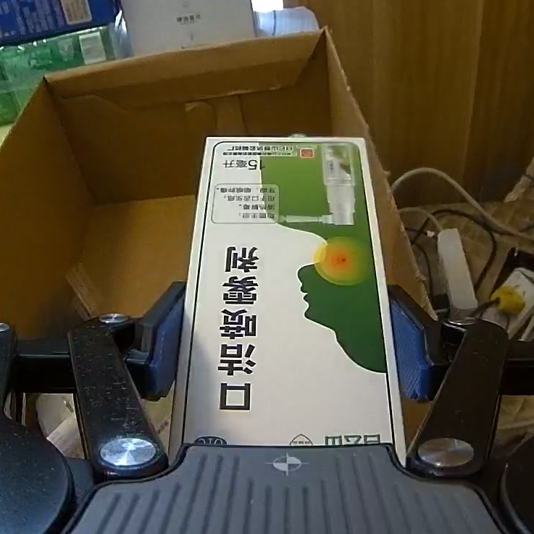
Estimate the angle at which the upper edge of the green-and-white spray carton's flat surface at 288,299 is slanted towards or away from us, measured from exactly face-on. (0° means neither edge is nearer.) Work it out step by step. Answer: Normal (right, down, forward): (-0.04, -0.56, -0.83)
Result: 30° away
